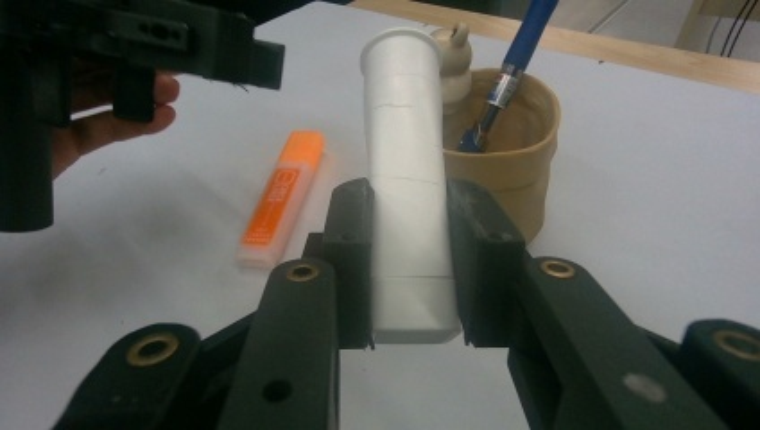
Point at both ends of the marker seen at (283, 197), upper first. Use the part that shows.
(313, 129) and (253, 268)

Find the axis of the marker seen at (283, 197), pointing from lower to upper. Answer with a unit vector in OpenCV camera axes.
(0.15, -0.75, 0.64)

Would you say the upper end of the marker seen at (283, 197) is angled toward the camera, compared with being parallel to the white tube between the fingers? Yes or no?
no

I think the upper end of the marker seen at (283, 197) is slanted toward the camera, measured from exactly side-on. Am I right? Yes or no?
no

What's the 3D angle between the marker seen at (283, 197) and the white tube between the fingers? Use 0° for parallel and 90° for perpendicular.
18°

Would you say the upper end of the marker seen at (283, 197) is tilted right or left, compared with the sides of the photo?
right

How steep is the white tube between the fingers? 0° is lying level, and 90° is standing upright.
19°

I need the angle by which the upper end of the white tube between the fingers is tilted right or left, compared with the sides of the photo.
left by 3°

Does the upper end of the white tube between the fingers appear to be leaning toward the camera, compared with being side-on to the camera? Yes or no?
no

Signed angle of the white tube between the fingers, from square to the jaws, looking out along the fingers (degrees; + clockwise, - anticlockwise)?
-1

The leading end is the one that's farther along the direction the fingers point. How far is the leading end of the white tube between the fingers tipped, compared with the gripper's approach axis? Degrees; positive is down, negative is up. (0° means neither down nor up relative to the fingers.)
-46

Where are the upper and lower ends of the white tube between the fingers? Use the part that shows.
(401, 29) and (416, 342)

